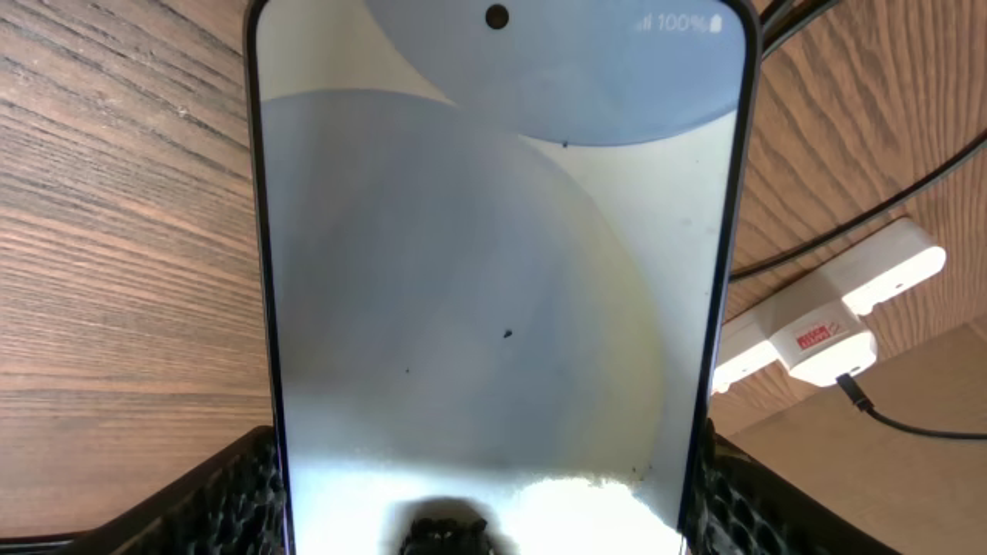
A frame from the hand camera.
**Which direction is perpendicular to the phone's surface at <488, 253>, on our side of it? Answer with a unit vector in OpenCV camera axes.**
(-0.05, 0.30, -0.95)

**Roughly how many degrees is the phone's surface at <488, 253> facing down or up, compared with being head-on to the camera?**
down by 14°

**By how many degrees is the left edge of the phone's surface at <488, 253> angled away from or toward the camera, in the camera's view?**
away from the camera by 3°

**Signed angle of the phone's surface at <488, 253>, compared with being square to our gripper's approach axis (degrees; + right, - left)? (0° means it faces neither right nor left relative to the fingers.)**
-2

